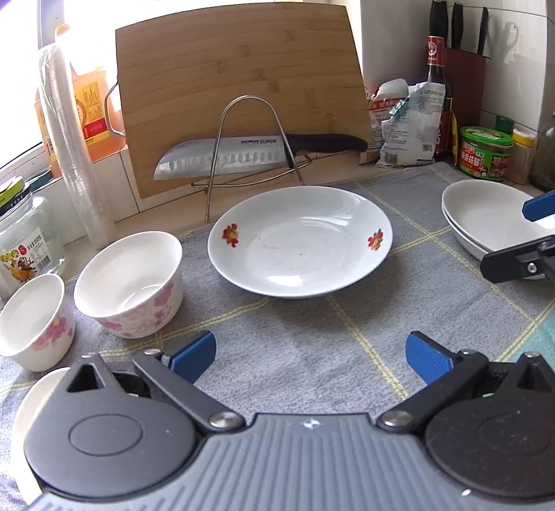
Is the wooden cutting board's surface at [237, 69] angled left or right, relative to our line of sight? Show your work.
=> Normal (right, down, forward): x=0.32, y=0.26, z=-0.91
Result: Right
